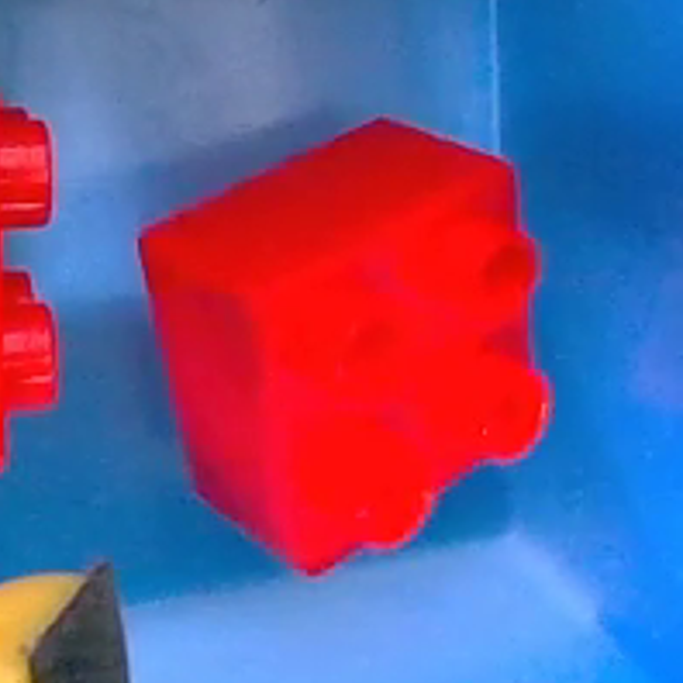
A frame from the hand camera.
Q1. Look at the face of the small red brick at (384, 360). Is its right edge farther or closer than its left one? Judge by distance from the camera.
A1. farther

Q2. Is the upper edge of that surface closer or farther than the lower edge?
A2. closer

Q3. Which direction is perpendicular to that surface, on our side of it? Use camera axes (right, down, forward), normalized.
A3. x=0.35, y=0.21, z=-0.91

